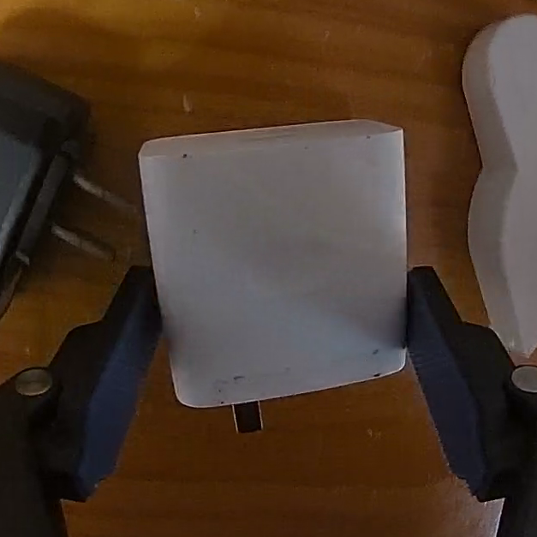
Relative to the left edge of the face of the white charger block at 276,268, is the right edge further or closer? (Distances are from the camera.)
Further
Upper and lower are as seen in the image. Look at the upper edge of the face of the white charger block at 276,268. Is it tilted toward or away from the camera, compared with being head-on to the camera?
Toward
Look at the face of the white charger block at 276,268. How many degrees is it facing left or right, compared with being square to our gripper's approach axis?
10° right
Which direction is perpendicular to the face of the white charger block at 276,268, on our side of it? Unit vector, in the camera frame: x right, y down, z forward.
(0.17, 0.38, -0.91)
